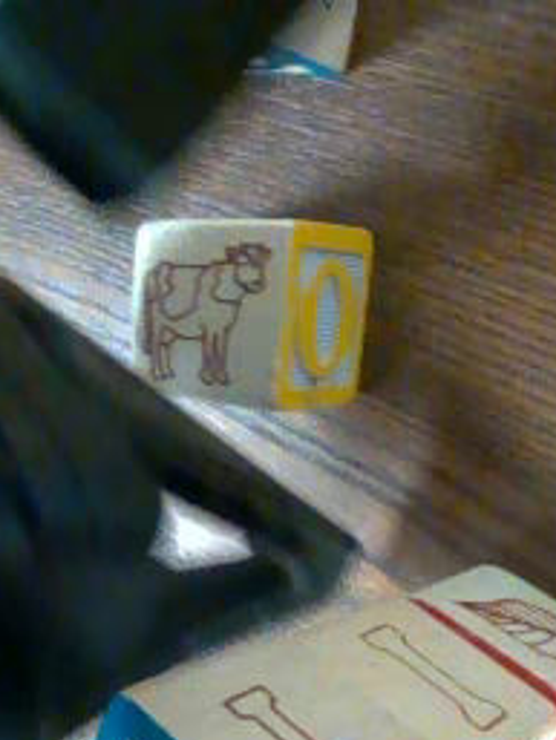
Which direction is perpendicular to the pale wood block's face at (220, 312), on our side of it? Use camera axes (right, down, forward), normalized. (-0.47, -0.01, -0.88)
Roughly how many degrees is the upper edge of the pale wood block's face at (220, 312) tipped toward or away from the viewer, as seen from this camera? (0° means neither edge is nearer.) away by 4 deg
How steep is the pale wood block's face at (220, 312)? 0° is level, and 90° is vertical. 2 deg
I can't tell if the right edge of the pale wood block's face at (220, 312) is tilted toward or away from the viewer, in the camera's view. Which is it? toward
